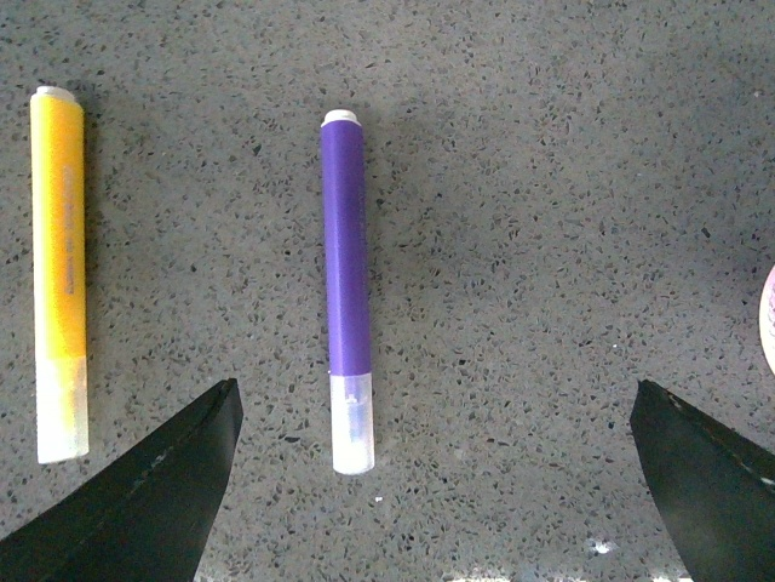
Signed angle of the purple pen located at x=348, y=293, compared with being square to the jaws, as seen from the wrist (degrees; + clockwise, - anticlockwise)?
-5
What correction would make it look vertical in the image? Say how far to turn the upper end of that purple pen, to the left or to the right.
Turn it right by 3 deg.
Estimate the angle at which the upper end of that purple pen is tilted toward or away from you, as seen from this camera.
Away by 6 deg.
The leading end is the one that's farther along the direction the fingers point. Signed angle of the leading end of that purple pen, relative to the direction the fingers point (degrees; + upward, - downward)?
56
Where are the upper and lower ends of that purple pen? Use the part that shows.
x=339, y=110 and x=357, y=473
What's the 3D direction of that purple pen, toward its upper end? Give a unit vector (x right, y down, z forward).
[-0.05, -0.99, 0.09]
